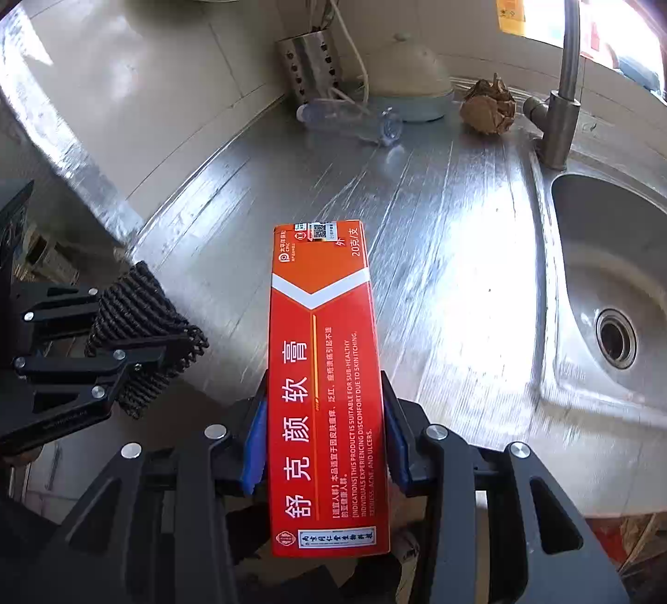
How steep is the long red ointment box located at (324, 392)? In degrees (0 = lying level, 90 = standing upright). 5 degrees
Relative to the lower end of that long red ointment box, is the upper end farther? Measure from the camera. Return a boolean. true
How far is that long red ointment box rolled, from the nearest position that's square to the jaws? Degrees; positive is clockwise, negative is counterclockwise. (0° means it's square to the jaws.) -4
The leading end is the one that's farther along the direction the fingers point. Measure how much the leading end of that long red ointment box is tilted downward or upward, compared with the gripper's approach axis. 50 degrees up
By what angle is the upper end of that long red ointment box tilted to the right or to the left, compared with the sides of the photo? 3 degrees left
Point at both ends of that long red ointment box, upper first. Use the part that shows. (314, 221) and (334, 559)
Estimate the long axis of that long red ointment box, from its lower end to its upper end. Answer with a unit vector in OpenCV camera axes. x=-0.07, y=-0.90, z=0.44
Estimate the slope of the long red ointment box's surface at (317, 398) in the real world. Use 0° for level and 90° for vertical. 13 degrees
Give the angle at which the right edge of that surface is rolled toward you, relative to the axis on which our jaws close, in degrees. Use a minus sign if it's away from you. 1
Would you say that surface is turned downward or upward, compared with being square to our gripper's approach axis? up
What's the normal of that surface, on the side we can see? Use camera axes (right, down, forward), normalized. x=0.02, y=-0.44, z=-0.90
